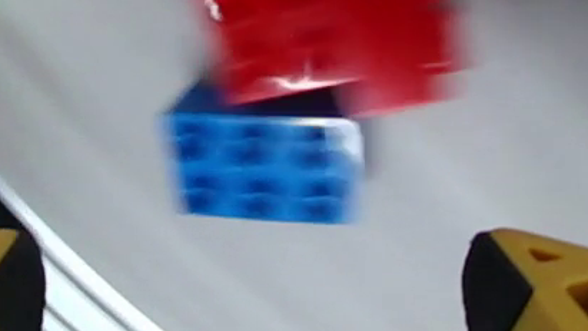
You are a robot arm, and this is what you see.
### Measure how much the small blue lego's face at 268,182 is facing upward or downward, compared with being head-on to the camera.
Downward by 32 degrees.

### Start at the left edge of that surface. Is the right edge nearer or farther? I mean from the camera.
Nearer.

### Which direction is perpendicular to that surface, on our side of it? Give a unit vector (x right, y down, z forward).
x=-0.17, y=0.49, z=-0.85

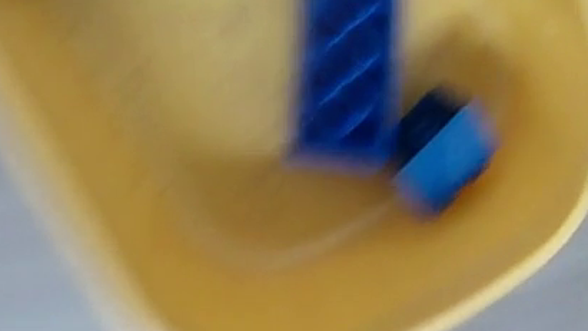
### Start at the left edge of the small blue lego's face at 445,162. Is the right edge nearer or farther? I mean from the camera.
Farther.

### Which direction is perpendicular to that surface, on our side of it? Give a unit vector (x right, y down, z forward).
x=0.11, y=0.27, z=-0.96

